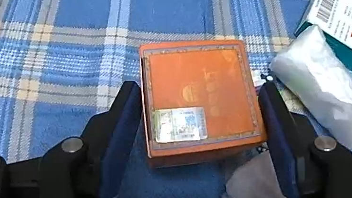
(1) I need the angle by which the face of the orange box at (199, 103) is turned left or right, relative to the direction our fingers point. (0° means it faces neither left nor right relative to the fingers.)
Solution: right by 10 degrees
